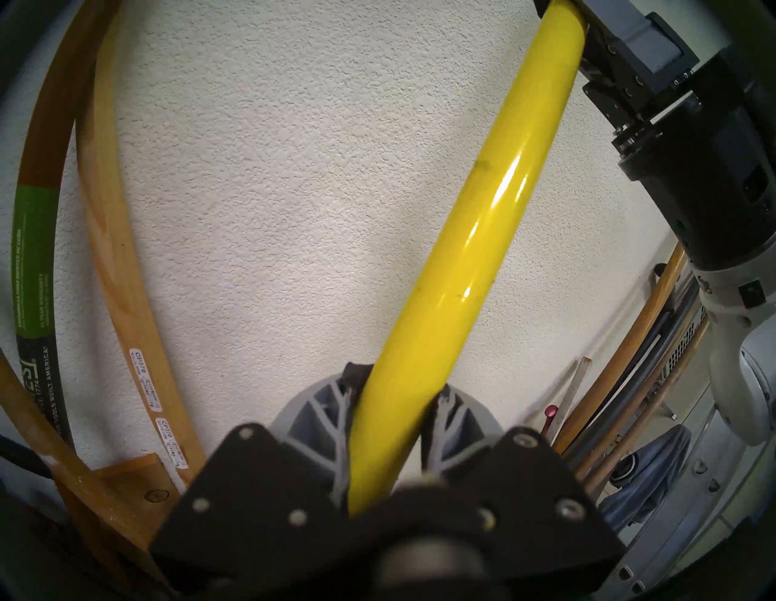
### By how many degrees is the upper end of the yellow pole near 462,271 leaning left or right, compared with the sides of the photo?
25° right

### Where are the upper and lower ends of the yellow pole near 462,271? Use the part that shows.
577,3 and 340,506

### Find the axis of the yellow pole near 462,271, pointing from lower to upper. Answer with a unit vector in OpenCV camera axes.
(0.45, -0.89, 0.03)

